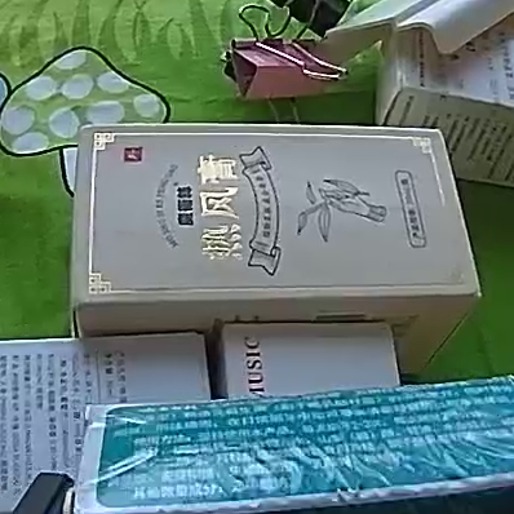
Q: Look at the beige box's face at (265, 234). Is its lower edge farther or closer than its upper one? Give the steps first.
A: Normal (right, down, forward): [0.12, -0.50, -0.86]
Result: closer
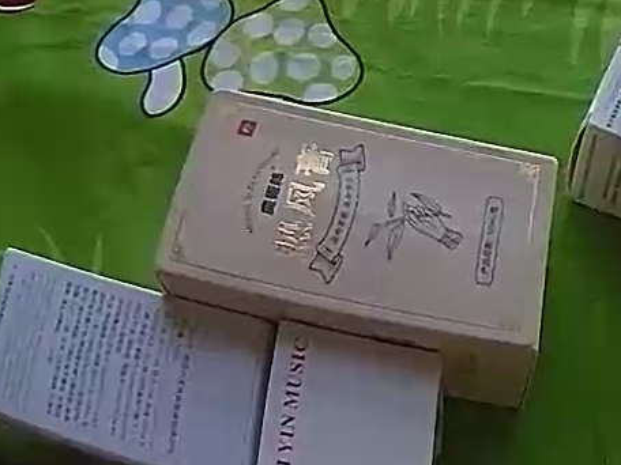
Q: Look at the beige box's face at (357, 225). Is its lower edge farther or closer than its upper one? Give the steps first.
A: Normal (right, down, forward): [-0.12, -0.44, -0.89]
Result: closer
